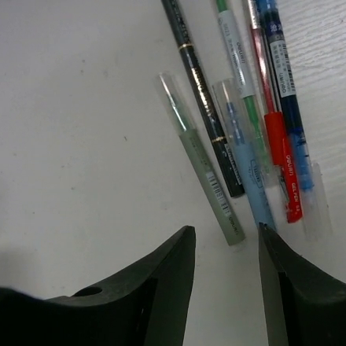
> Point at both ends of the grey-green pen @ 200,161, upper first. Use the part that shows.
161,73 and 237,243
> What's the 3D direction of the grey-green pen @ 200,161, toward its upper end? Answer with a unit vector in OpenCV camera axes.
(-0.40, -0.91, 0.11)
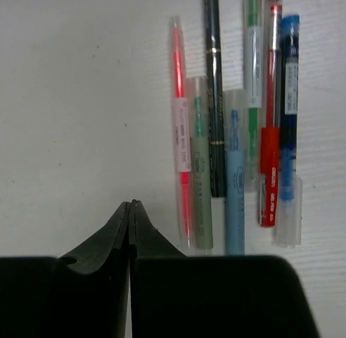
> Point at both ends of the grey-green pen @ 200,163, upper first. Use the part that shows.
197,76 and 204,248
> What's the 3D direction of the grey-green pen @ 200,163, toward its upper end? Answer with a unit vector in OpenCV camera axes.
(-0.05, -1.00, -0.08)
